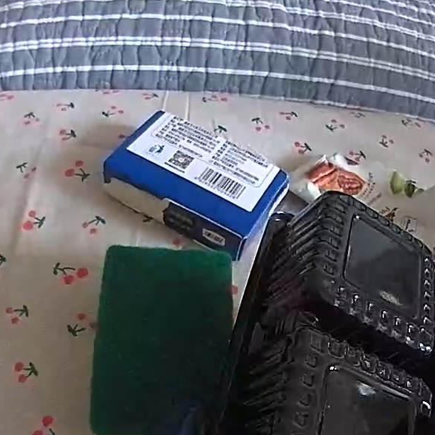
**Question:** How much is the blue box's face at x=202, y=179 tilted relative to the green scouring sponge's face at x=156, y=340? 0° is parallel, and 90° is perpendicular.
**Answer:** 4°

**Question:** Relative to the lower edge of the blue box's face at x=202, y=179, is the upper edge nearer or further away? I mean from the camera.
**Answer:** further away

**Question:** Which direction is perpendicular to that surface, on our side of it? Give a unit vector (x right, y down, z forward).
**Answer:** (0.14, -0.58, -0.80)

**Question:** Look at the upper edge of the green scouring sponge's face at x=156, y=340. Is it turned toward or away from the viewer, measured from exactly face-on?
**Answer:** away

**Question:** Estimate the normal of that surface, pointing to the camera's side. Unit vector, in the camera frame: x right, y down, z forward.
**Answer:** (0.08, -0.60, -0.80)

